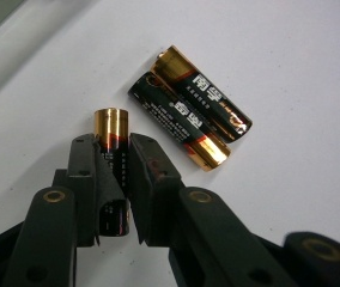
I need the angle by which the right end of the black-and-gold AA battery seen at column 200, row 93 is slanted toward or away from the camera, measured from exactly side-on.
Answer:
away by 4°
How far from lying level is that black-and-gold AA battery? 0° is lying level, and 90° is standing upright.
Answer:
2°
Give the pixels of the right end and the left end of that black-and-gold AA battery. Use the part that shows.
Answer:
column 243, row 135 and column 160, row 54
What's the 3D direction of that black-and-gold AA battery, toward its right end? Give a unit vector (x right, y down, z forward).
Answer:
x=0.68, y=0.72, z=0.12
